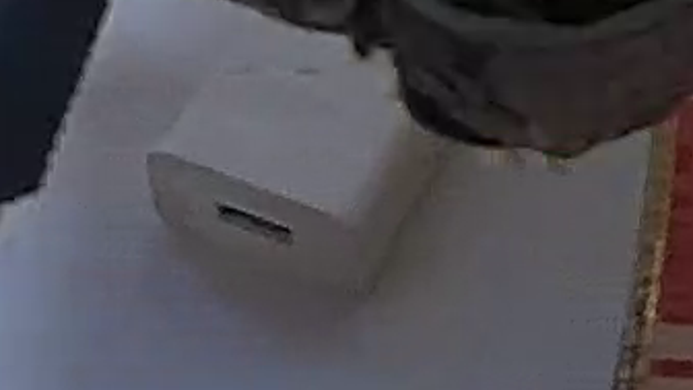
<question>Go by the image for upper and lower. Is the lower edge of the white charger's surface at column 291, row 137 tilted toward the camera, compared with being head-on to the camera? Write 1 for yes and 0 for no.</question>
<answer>1</answer>
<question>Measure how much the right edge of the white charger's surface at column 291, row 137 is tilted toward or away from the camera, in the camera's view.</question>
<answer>2 deg toward</answer>
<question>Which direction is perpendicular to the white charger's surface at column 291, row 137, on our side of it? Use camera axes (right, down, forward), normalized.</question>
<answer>x=0.00, y=-0.63, z=-0.78</answer>
